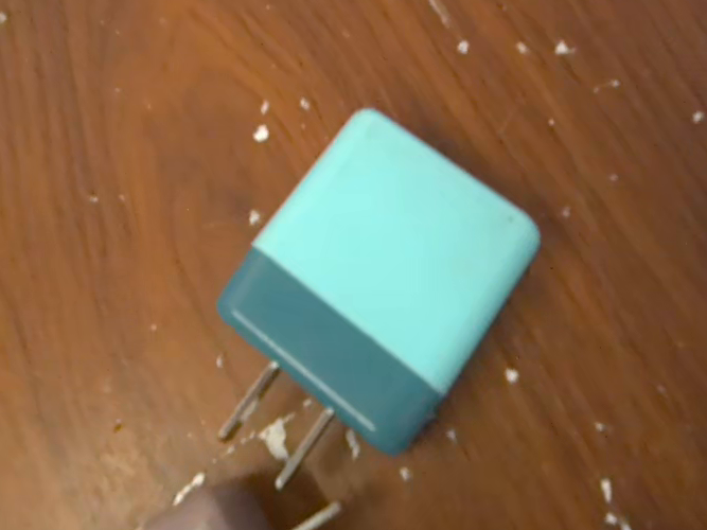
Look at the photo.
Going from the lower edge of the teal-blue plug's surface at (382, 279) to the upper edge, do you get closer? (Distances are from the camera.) no
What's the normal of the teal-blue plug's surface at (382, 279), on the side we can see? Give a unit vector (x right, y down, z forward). (-0.01, -0.20, -0.98)
